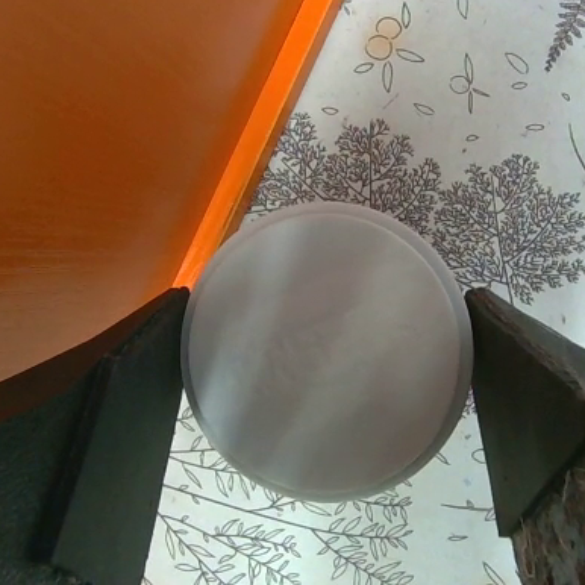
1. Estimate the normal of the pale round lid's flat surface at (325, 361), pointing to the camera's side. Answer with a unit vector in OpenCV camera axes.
x=-0.15, y=0.04, z=-0.99
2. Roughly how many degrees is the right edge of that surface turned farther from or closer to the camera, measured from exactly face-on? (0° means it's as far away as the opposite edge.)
6° closer.
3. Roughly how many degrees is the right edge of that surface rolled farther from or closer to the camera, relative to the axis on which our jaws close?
5° closer.
